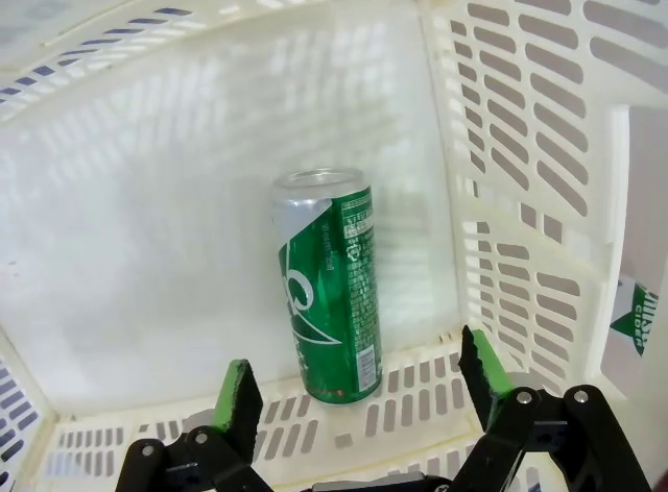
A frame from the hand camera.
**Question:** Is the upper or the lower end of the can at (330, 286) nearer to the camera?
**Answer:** the upper end

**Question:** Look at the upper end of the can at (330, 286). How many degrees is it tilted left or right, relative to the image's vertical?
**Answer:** 6° left

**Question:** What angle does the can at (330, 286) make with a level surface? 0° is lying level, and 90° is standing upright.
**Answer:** 0°

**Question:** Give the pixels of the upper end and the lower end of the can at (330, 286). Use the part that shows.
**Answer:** (318, 169) and (343, 403)

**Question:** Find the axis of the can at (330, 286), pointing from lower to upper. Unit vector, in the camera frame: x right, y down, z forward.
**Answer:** x=-0.09, y=-0.92, z=-0.37

